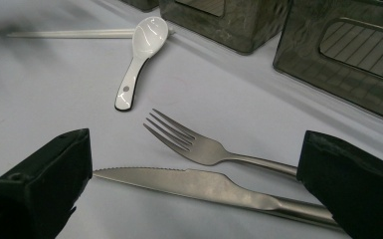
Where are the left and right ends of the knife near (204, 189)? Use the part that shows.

(95, 166) and (339, 216)

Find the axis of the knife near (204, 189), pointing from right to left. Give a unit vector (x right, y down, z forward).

[-0.98, -0.12, 0.18]

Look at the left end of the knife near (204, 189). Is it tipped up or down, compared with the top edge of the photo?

up

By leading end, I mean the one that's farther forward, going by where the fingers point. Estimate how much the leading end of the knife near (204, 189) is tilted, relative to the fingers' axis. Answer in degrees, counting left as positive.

73

